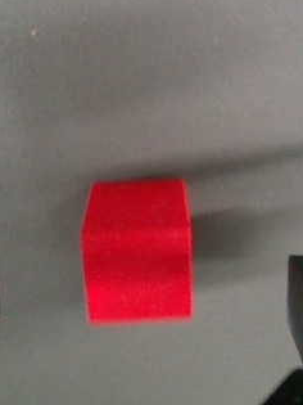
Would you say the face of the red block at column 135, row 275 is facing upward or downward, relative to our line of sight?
Down.
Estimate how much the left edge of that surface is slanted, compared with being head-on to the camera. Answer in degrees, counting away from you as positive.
2
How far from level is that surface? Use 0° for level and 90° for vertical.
3°.
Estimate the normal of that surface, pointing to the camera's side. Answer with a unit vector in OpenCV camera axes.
(0.00, 0.45, -0.89)
